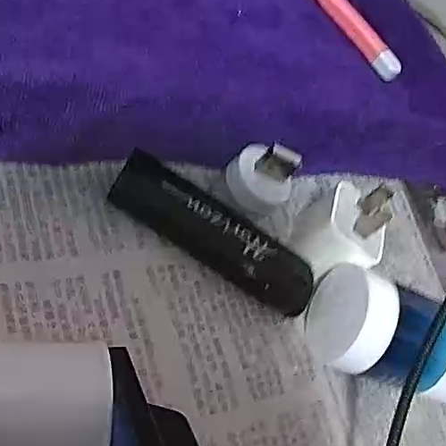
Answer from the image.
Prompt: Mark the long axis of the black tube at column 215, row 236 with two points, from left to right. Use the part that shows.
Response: column 117, row 174 and column 312, row 300

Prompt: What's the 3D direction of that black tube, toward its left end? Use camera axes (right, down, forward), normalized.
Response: x=-0.83, y=-0.52, z=-0.22

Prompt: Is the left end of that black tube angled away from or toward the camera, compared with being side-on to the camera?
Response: toward

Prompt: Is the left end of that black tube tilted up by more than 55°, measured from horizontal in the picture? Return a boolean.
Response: false

